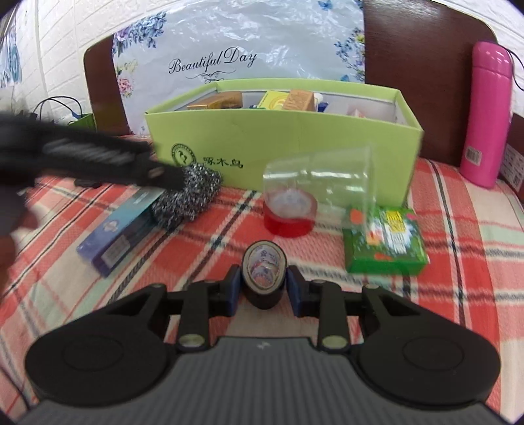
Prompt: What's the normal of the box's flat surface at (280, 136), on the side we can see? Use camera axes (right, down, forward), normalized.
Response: [-0.38, 0.64, -0.66]

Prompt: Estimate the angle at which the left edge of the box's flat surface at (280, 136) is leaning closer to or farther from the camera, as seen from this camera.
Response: Farther from the camera by 21 degrees

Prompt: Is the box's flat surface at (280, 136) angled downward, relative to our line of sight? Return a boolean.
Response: True

